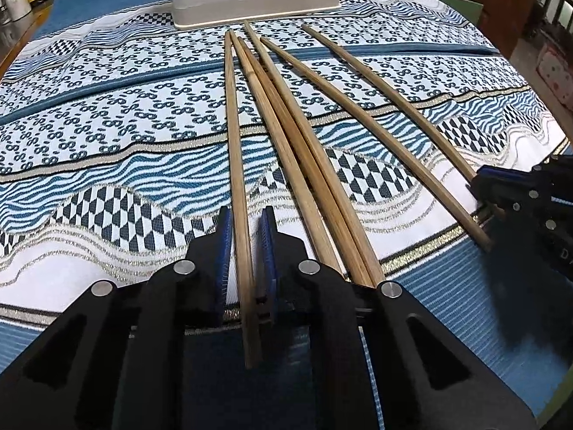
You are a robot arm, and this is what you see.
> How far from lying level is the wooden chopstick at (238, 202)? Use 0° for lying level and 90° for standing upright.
0 degrees
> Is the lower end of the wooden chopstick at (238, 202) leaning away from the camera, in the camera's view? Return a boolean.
False
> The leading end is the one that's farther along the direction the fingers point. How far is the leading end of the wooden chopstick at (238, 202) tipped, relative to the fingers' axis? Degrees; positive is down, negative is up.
-38
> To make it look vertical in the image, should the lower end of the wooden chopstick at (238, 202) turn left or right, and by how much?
Turn it 5 degrees left
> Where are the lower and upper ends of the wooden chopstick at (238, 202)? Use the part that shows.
(254, 368) and (226, 33)
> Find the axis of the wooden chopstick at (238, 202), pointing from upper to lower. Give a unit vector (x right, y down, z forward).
[0.16, 0.92, -0.35]
